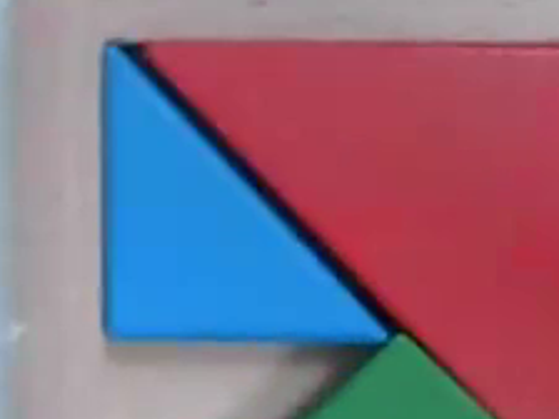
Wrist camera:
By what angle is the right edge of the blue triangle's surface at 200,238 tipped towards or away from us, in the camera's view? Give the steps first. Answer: Normal (right, down, forward): [0.11, 0.04, -0.99]
Result: 3° away from us
